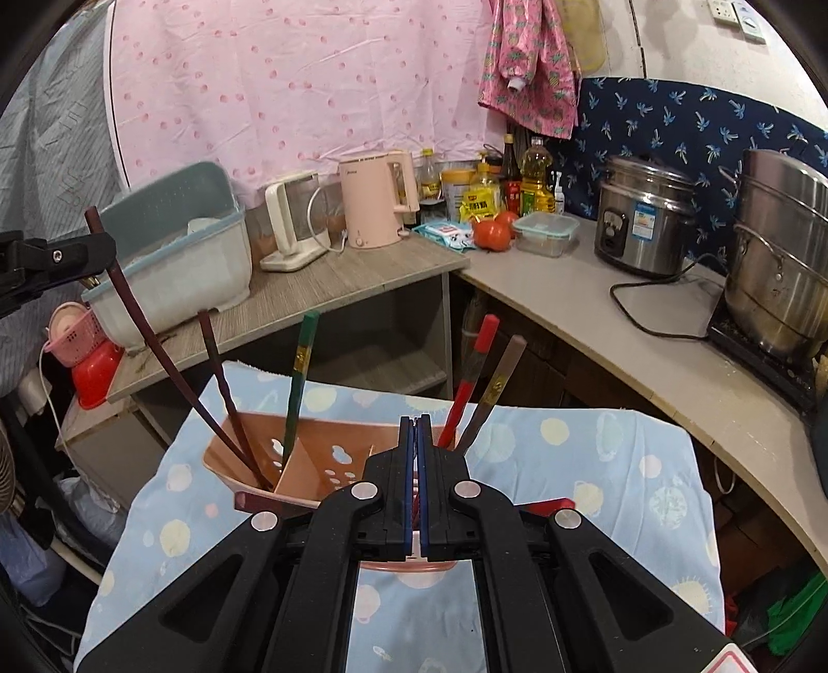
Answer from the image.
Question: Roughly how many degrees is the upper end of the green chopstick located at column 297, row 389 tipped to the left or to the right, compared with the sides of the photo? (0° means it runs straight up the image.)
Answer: right by 10 degrees

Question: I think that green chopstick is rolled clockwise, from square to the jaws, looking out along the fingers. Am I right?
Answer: yes

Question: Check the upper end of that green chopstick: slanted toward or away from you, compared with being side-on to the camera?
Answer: toward

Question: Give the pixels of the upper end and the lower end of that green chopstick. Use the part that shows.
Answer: column 312, row 310 and column 286, row 469

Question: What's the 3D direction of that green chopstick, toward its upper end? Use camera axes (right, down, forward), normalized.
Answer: (0.33, -0.87, -0.36)

